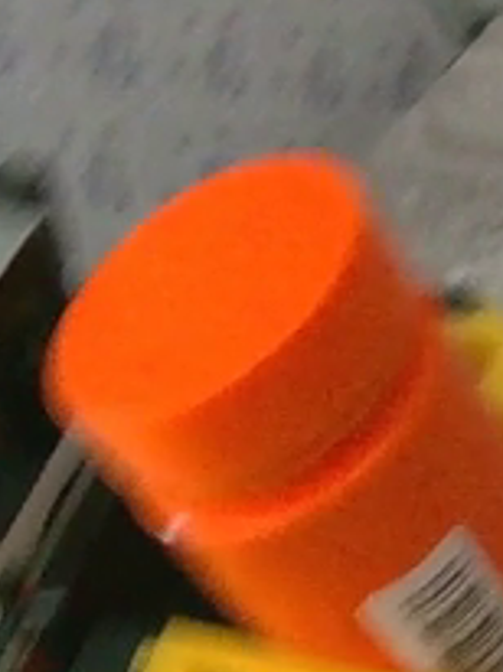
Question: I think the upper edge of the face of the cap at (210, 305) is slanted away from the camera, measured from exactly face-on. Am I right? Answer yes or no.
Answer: yes

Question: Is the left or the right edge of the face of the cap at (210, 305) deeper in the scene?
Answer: left

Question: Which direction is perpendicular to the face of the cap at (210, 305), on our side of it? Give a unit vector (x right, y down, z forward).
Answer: (-0.46, -0.62, -0.63)

